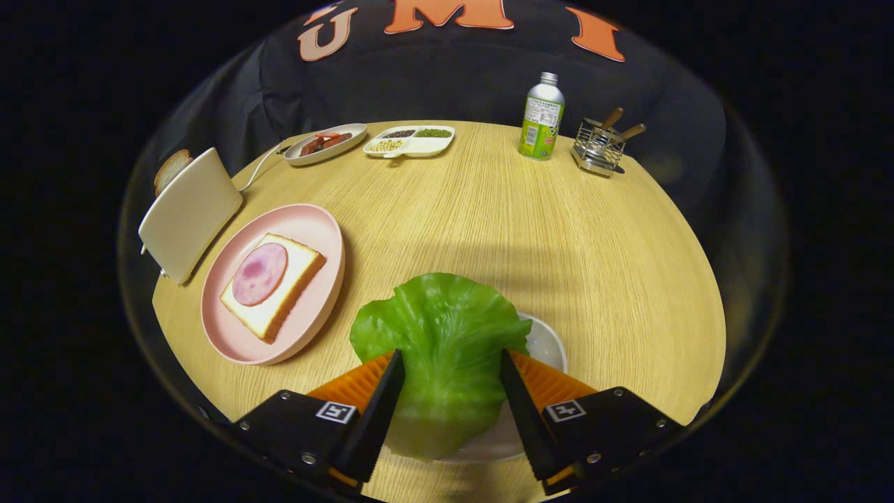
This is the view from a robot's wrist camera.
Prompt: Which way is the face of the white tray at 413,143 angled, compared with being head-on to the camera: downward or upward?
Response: Up

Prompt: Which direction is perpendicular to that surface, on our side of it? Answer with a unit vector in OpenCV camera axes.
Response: x=-0.03, y=-0.59, z=-0.81

